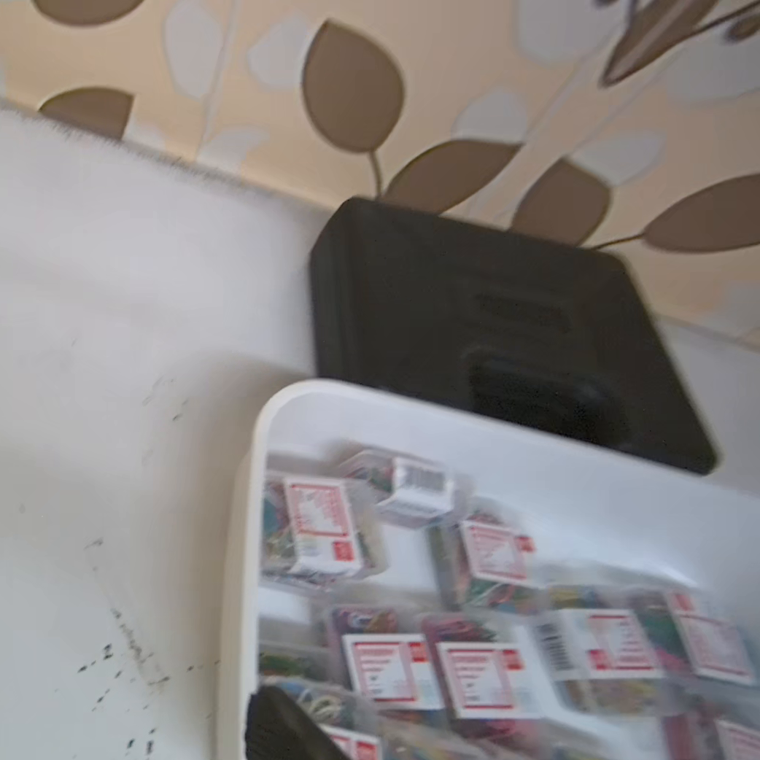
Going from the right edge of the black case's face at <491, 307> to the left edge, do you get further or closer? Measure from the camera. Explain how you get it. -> Normal (right, down, forward): (0.52, -0.54, -0.66)
Result: Closer
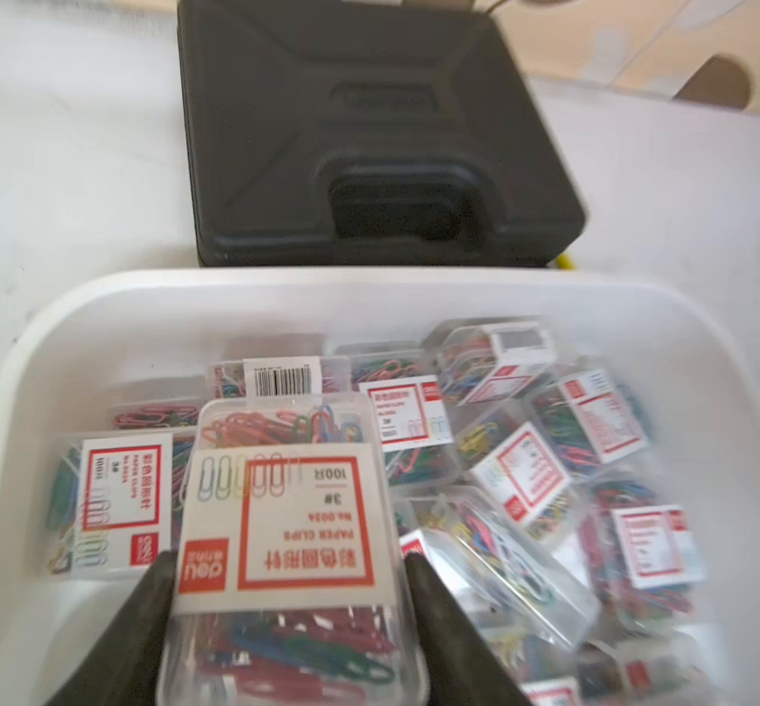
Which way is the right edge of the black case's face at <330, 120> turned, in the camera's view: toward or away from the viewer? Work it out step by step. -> Normal (right, down, forward): (0.33, -0.34, -0.88)
Result: Away from the viewer
